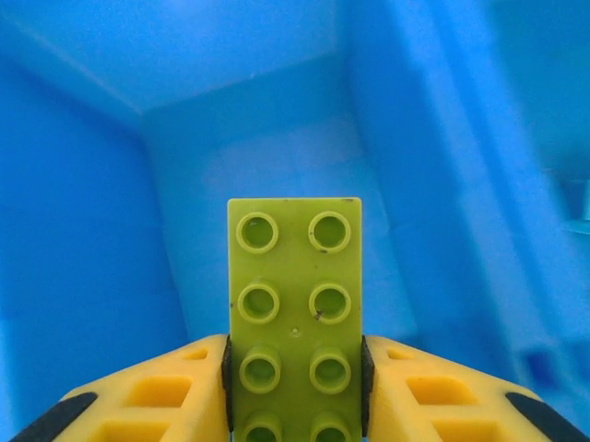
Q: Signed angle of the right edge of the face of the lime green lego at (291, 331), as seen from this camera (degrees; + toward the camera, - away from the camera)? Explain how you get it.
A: Normal (right, down, forward): [-0.04, 0.00, -1.00]
Result: 3
